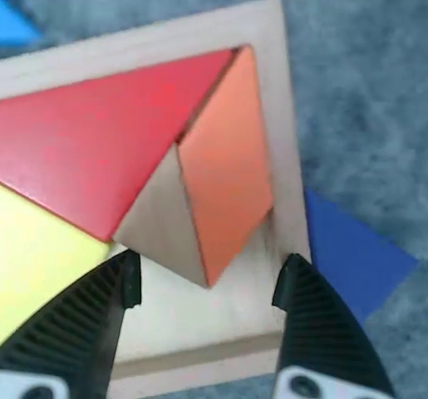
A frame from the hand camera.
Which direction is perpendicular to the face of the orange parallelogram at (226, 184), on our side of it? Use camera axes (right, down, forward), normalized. [0.16, 0.23, -0.96]
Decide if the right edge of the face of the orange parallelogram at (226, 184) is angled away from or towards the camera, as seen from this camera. Away from the camera.
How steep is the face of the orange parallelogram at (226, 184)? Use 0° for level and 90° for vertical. 3°.
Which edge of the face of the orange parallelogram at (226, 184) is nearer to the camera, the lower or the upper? The upper edge.
